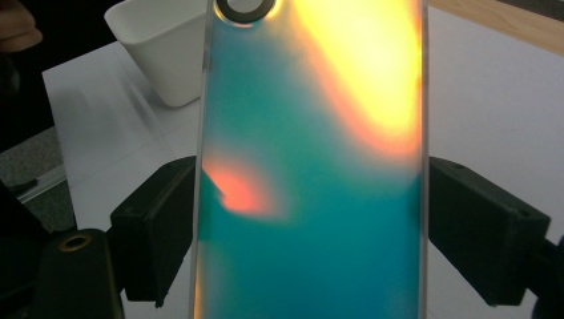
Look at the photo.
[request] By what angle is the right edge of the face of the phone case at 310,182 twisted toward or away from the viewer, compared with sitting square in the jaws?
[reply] 0°
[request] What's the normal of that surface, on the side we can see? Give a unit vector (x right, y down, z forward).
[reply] x=0.01, y=-0.06, z=-1.00
